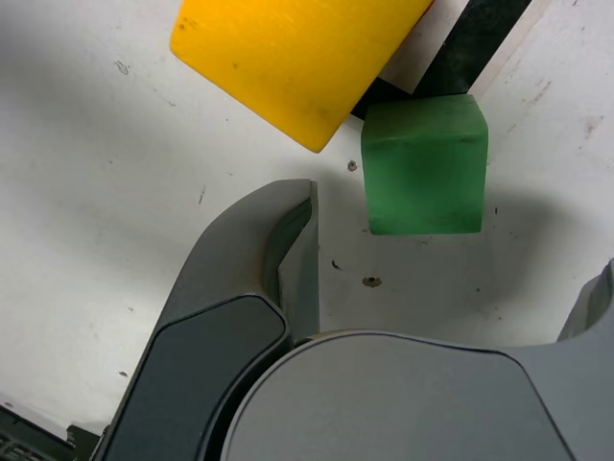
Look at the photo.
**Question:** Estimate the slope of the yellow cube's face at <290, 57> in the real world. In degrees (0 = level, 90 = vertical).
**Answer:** 1 degree

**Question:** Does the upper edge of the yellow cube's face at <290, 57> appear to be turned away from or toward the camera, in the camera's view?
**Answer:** toward the camera

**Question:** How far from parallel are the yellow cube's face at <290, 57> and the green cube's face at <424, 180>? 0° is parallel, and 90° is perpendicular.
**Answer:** 2 degrees

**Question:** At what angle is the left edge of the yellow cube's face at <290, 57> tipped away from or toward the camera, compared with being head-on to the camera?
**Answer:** 15 degrees away from the camera

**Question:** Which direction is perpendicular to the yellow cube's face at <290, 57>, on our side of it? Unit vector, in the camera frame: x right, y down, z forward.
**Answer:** x=-0.21, y=0.57, z=-0.80

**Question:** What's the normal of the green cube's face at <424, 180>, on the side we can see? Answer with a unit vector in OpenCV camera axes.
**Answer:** x=-0.24, y=0.56, z=-0.79

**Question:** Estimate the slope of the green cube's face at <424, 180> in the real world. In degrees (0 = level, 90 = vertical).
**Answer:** 2 degrees

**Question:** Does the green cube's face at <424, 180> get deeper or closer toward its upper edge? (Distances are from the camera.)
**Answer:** closer

